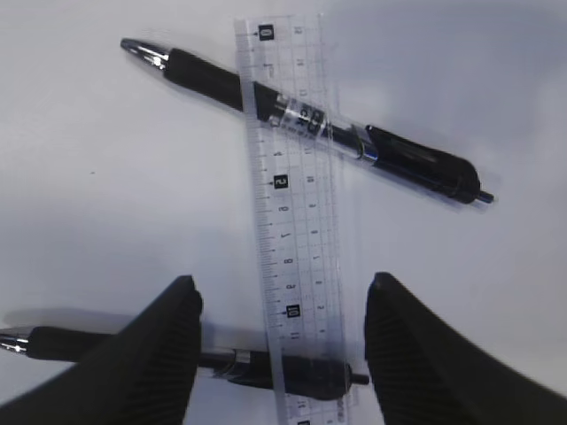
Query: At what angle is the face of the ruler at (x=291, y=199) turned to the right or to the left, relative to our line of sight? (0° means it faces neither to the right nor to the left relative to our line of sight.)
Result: Right by 7°
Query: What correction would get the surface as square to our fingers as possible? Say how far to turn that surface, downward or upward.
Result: Turn it down by 14°
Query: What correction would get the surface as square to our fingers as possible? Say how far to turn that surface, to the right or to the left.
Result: Turn it left by 5°
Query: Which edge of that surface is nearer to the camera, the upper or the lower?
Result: Upper
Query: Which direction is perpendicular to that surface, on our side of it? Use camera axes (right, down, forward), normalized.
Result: [0.11, 0.23, -0.97]
